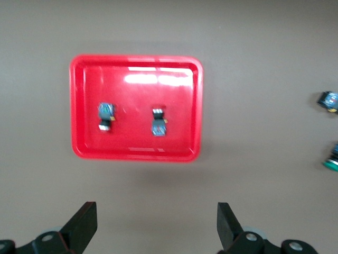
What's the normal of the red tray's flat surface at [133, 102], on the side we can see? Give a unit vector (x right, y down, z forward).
[-0.04, 0.11, -0.99]

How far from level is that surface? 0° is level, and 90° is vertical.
0 degrees

